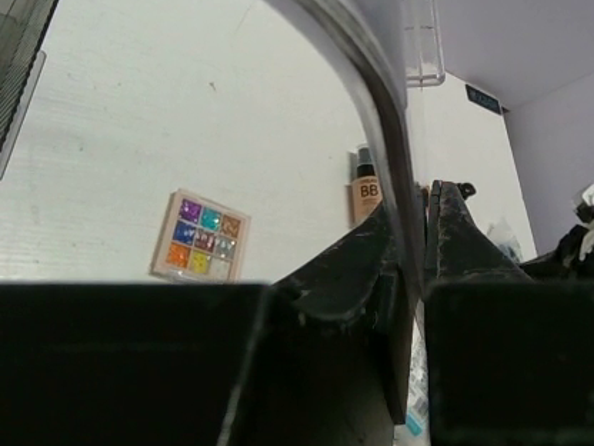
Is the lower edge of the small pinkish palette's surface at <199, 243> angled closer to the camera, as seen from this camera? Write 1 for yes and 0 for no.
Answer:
1
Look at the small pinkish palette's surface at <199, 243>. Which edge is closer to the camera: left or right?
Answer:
The left edge
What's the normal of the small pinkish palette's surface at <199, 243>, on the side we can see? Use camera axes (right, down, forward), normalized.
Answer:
(0.63, -0.27, -0.73)
